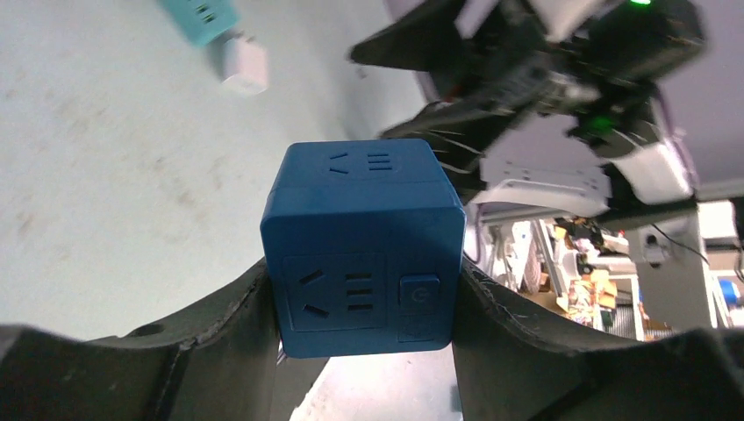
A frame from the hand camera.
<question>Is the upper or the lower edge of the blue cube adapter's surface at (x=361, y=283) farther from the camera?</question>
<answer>the lower edge</answer>
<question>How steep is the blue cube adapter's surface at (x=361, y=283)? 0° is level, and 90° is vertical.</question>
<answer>58 degrees</answer>
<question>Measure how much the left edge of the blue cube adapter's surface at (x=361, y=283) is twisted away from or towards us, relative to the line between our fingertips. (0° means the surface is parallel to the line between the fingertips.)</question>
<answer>4 degrees towards us</answer>
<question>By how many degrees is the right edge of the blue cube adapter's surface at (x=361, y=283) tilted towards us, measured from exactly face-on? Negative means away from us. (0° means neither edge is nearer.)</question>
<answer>-3</answer>
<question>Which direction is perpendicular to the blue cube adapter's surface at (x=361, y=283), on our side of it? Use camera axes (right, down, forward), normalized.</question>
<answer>(0.06, 0.42, -0.91)</answer>
